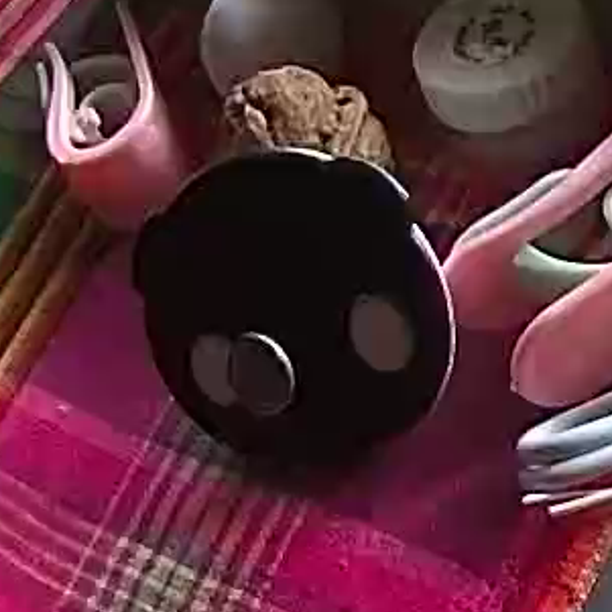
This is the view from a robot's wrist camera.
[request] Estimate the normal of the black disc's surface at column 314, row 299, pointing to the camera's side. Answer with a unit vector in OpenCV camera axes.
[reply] [-0.44, 0.28, -0.85]
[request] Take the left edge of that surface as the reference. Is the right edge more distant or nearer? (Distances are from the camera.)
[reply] nearer
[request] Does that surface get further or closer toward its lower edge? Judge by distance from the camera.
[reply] further
